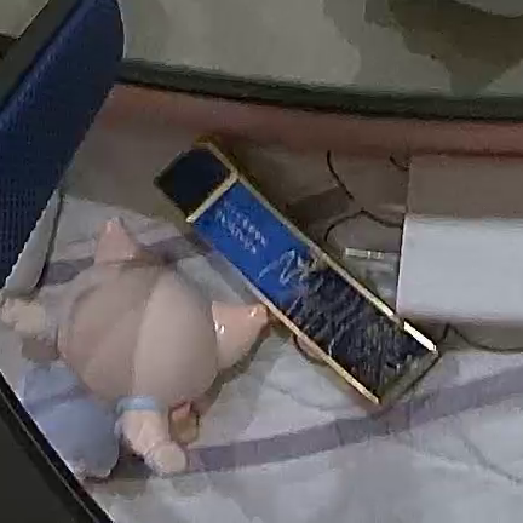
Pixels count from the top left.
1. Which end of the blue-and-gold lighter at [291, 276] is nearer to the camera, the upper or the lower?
lower
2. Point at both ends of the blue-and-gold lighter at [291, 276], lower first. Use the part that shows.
[411, 387] and [180, 153]
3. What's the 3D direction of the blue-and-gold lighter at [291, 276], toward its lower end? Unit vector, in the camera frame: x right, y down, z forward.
[0.63, 0.73, -0.27]
